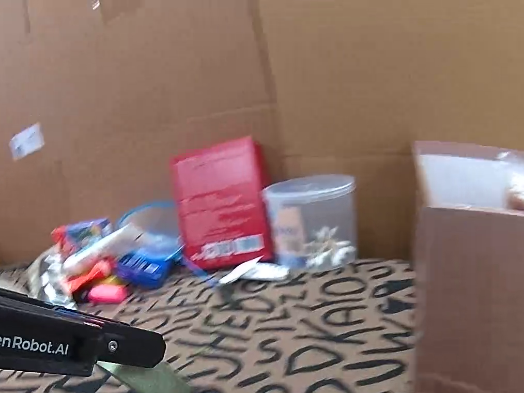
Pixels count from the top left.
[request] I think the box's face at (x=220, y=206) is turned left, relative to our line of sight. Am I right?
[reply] Yes.
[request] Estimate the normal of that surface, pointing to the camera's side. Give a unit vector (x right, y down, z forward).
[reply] (-0.28, -0.09, -0.96)
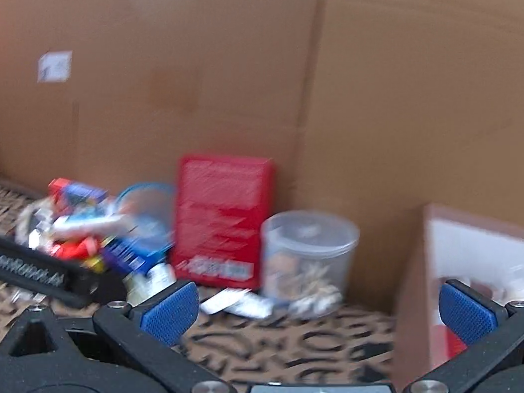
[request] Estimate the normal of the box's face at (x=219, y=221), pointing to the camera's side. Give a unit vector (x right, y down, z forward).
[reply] (-0.24, -0.02, -0.97)
